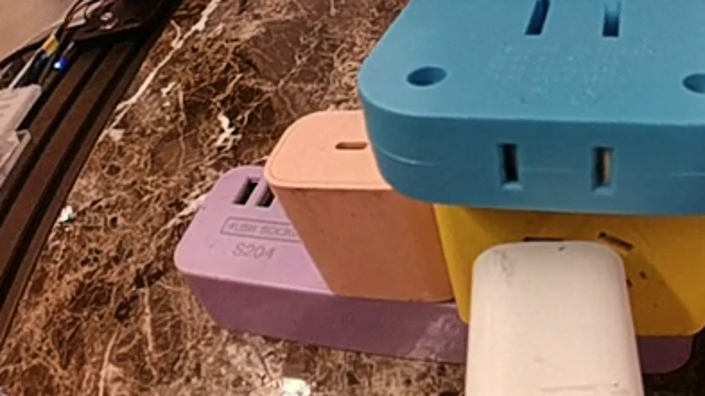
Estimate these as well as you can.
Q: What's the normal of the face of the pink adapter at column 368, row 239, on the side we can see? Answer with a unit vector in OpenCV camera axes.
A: x=-0.29, y=0.70, z=-0.65
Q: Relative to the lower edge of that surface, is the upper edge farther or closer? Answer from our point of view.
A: Closer.
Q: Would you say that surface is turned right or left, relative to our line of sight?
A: Left.
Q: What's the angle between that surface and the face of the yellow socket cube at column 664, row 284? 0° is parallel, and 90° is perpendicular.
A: 6 degrees.
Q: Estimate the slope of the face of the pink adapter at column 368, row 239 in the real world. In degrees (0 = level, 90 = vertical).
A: 89 degrees.
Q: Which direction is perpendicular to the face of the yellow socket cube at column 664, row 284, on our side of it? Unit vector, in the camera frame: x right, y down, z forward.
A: x=-0.21, y=0.67, z=-0.72
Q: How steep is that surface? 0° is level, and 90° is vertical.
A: 86 degrees.
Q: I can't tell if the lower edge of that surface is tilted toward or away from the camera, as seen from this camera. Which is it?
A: Away.
